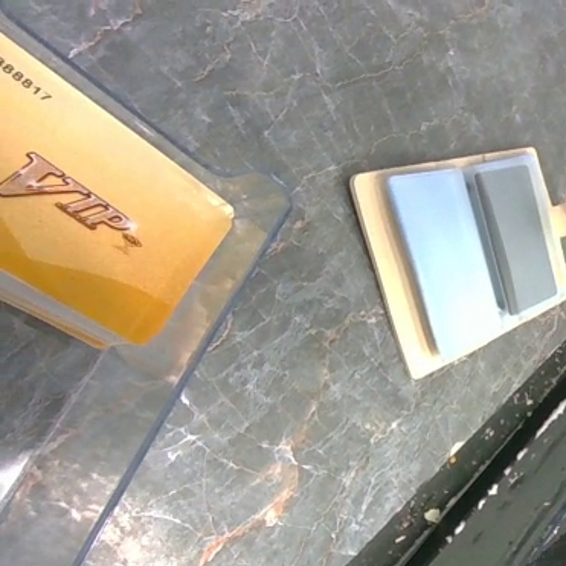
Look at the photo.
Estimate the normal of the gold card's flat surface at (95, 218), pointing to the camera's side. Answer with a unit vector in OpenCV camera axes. x=0.55, y=-0.12, z=-0.83
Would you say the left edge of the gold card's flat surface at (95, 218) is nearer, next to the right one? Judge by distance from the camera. Yep.
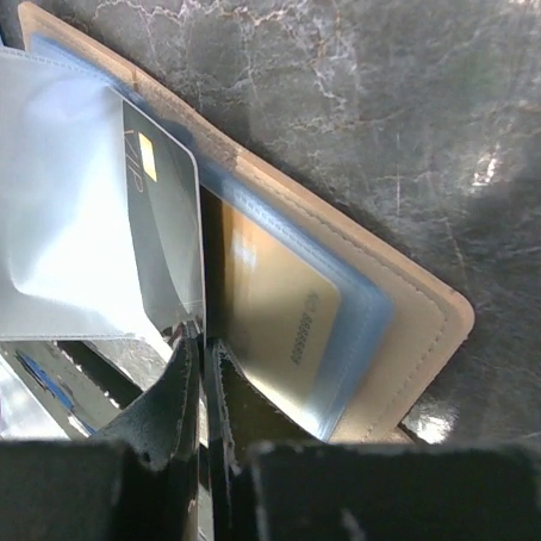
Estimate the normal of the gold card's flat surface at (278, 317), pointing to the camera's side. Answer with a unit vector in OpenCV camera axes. x=-0.67, y=0.37, z=-0.64
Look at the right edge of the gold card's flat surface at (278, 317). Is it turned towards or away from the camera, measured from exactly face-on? Towards the camera.
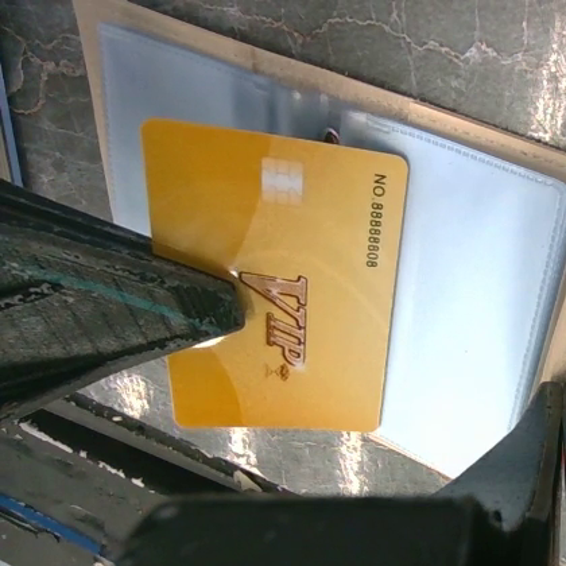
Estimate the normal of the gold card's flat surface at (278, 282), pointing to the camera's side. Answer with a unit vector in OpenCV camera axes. x=-0.21, y=0.43, z=-0.87
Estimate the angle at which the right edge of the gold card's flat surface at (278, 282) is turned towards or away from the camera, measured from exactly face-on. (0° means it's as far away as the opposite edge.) Towards the camera by 14°.
